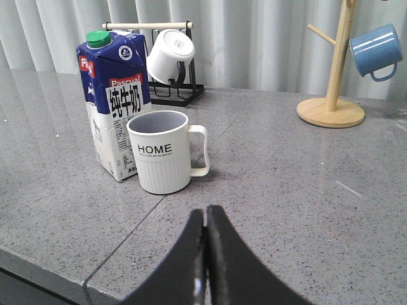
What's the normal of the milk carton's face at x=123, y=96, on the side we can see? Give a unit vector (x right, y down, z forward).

[0.68, 0.33, -0.65]

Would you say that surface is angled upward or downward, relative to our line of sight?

downward

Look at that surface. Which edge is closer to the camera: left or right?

the left edge

